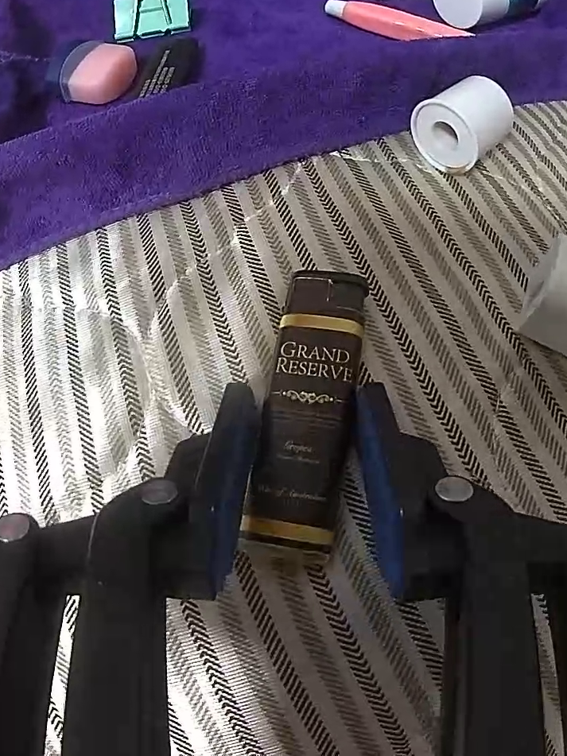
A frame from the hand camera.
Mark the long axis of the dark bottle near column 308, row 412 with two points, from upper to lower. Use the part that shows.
column 328, row 270 and column 287, row 552
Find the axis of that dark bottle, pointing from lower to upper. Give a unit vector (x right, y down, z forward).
x=0.16, y=-0.94, z=0.31
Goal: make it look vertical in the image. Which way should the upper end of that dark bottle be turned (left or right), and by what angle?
turn it left by 8 degrees
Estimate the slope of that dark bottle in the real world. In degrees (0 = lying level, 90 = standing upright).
4 degrees
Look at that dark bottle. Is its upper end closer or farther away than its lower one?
farther away
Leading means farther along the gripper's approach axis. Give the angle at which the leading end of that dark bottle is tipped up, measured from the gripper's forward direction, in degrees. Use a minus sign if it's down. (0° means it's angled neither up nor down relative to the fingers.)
44
